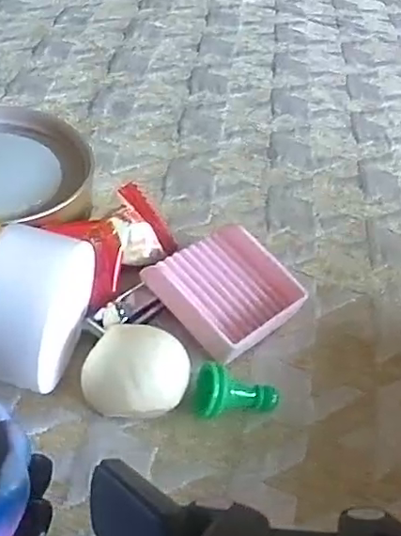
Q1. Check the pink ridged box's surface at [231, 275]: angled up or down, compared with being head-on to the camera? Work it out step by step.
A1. Normal (right, down, forward): (0.28, -0.67, -0.68)
Result: up

